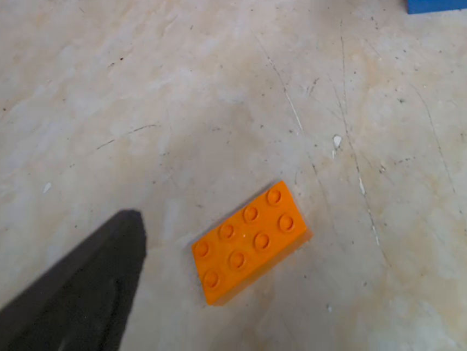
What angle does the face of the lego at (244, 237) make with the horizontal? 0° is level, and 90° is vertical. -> 2°
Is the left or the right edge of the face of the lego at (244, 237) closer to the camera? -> the right edge
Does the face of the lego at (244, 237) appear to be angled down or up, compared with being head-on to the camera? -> up
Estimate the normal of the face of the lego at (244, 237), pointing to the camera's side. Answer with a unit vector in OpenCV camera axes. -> [-0.36, -0.27, -0.89]
